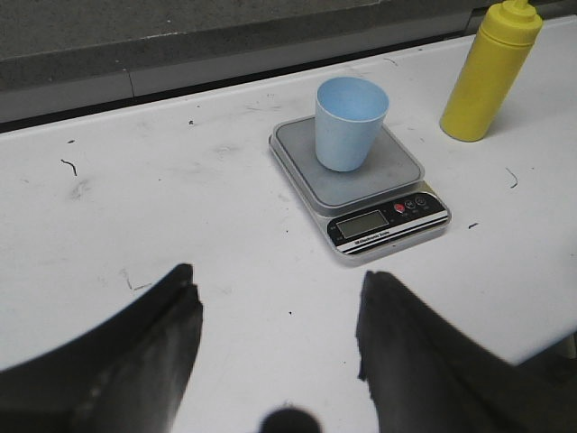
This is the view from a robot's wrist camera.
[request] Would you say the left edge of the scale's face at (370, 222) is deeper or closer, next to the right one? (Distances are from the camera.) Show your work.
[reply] Normal (right, down, forward): [0.13, -0.55, -0.82]
Result: closer
